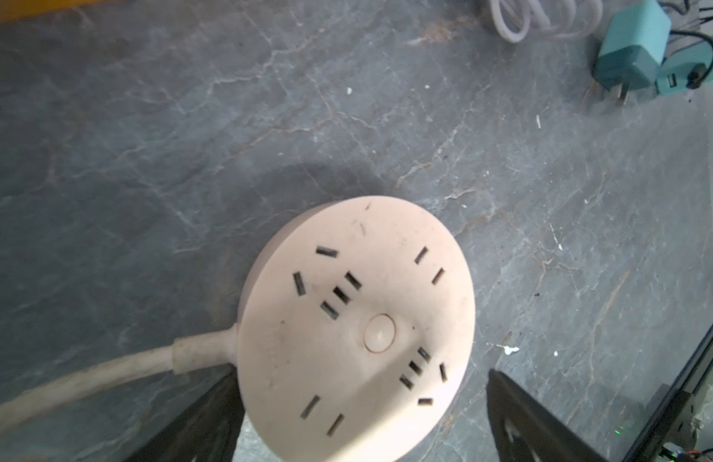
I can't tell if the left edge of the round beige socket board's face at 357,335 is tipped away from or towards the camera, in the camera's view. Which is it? Towards.
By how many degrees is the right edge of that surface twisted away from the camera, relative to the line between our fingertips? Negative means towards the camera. 23
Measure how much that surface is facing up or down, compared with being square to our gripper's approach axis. 29 deg up.
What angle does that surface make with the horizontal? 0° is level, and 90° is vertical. 4 deg.
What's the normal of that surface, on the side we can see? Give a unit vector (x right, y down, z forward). [0.37, -0.05, -0.93]
